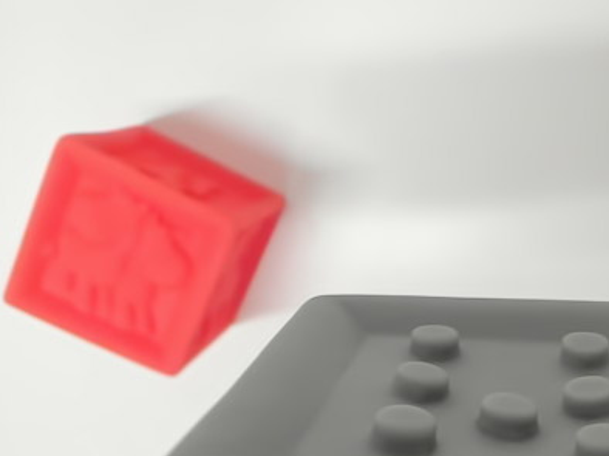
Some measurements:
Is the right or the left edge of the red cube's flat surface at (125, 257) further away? left
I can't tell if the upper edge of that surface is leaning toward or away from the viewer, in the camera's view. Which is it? toward
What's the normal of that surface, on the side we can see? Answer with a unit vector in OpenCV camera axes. x=-0.27, y=0.20, z=-0.94
